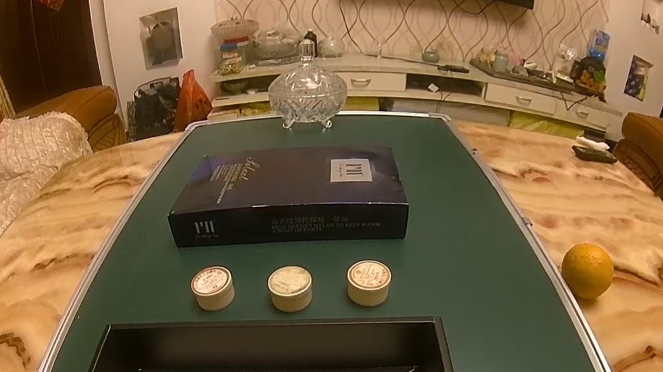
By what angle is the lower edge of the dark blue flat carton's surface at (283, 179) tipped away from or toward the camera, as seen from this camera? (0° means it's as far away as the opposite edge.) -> Toward by 62 deg.
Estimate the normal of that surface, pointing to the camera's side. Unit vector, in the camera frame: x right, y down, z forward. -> [-0.01, -0.87, -0.49]
